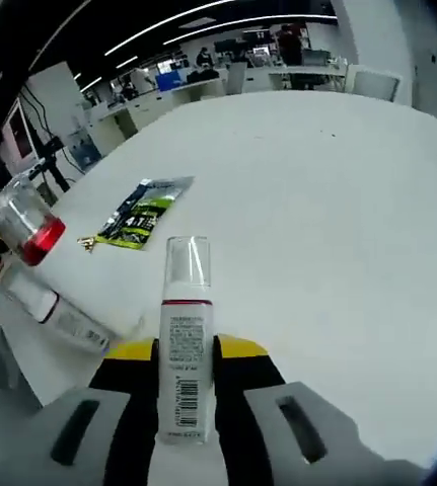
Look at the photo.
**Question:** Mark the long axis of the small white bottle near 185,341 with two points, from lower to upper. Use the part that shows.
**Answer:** 181,443 and 189,236

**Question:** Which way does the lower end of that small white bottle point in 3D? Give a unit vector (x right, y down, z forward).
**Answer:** (0.03, 0.88, -0.47)

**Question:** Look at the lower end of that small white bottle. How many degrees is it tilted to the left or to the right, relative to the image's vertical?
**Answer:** left by 2°

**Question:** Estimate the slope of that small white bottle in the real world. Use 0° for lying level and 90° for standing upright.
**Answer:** 14°

